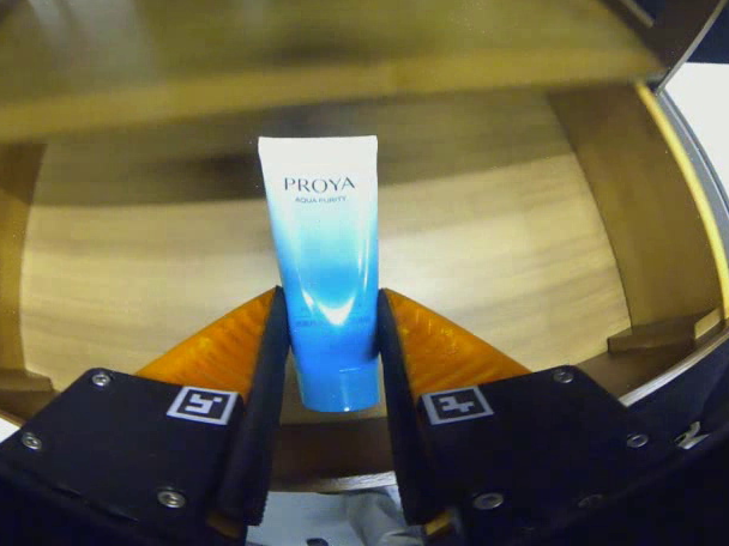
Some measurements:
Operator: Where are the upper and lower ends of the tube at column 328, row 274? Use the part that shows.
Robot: column 318, row 133 and column 340, row 412
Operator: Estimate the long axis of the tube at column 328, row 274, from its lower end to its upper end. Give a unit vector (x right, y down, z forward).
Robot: [-0.04, -0.92, -0.39]
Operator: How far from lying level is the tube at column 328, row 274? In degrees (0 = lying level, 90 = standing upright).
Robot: 31 degrees
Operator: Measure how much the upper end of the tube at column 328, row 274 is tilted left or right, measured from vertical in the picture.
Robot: Left by 4 degrees
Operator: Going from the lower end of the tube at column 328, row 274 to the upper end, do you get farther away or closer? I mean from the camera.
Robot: Closer
